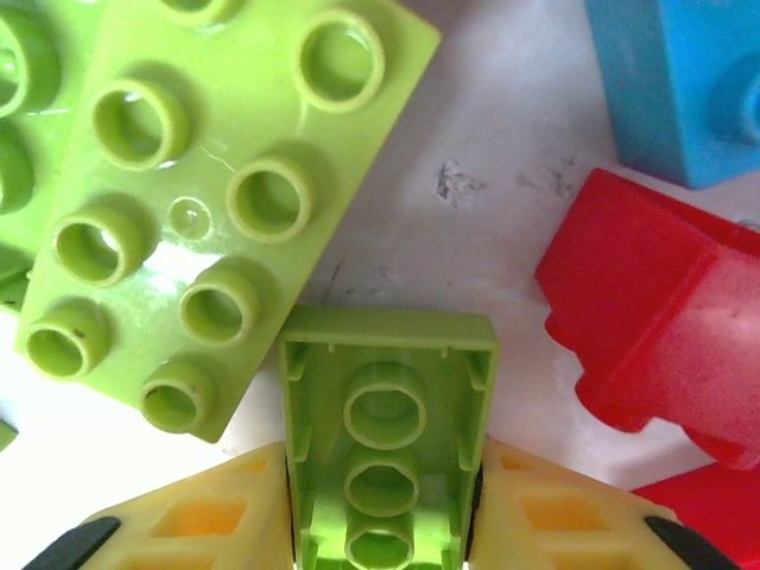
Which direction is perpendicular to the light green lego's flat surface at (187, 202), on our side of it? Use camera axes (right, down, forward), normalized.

(-0.06, 0.41, -0.91)

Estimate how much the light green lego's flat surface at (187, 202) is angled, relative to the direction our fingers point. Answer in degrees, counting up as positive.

1

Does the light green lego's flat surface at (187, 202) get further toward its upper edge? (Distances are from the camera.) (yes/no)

no

